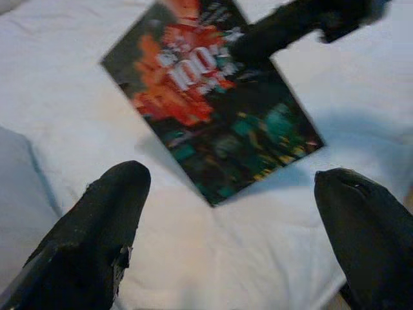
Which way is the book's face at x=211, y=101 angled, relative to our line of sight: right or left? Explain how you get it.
Normal (right, down, forward): [-0.24, 0.42, -0.88]
Result: Left.
